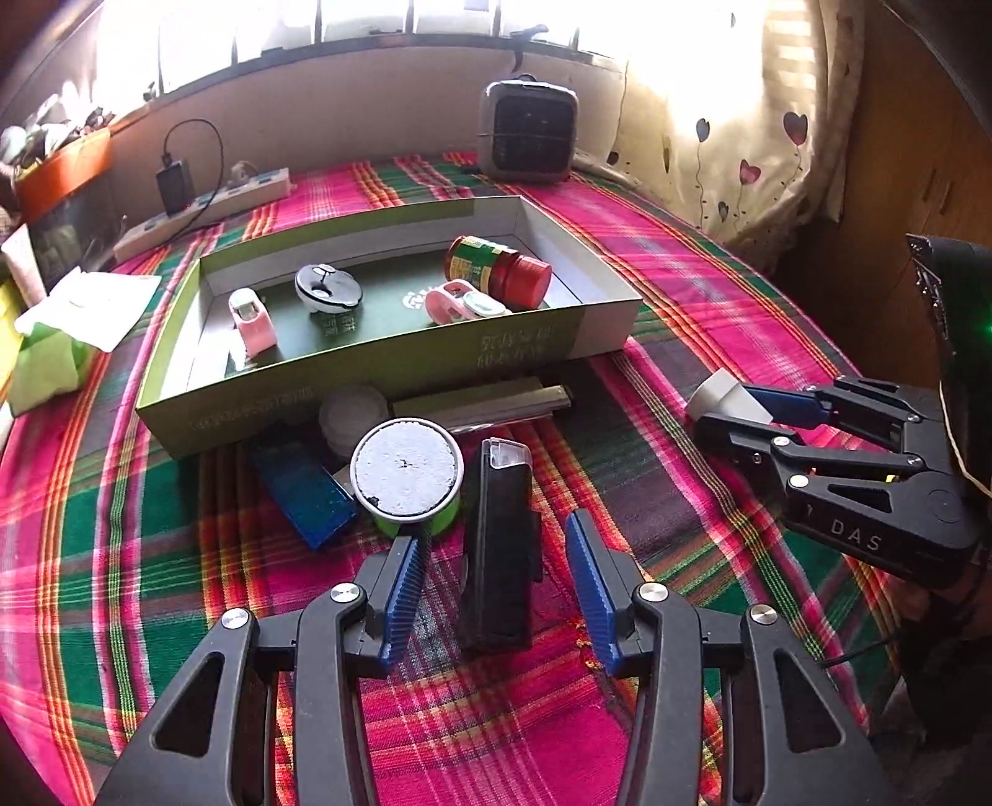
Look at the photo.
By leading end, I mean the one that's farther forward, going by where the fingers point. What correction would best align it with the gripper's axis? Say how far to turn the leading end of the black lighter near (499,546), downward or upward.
Turn it 38 degrees downward.
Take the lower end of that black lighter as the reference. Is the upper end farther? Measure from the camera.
Yes.
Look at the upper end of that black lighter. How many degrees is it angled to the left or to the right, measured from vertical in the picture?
1 degree to the right.
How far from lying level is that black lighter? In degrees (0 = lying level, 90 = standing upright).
2 degrees.
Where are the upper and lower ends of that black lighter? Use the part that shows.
(501,438) and (496,653)
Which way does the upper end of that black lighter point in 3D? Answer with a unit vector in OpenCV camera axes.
[0.03, -0.77, 0.64]
